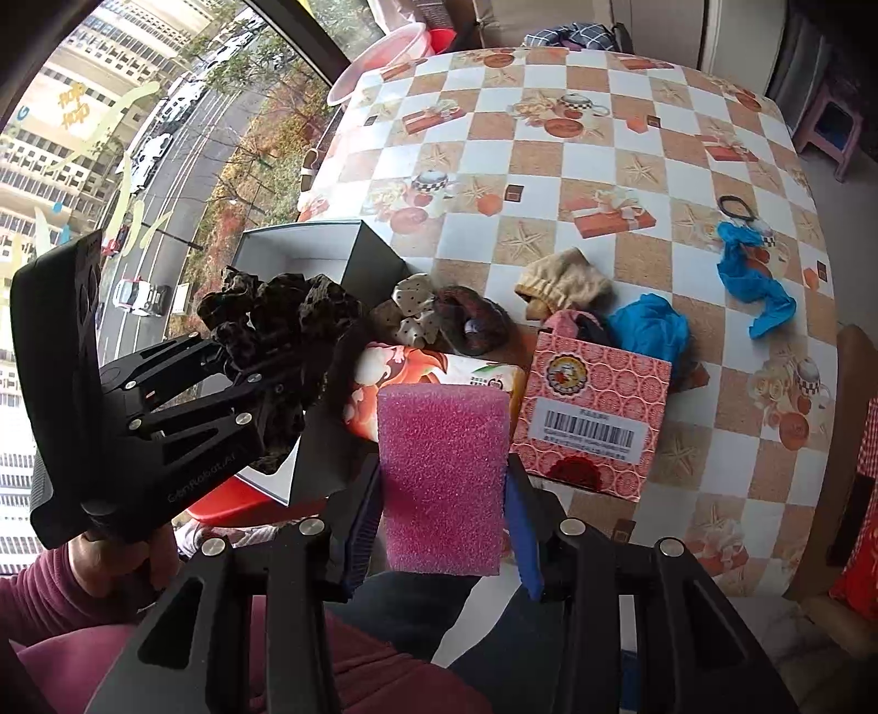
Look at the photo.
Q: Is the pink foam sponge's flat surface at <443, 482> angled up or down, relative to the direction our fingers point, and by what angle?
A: up by 11°
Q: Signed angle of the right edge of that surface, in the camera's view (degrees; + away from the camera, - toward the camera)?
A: -4
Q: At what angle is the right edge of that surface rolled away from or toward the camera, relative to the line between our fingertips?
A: toward the camera by 4°
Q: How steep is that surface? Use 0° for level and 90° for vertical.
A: 18°
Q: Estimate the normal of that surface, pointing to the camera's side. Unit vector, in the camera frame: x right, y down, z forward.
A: x=-0.09, y=0.01, z=-1.00
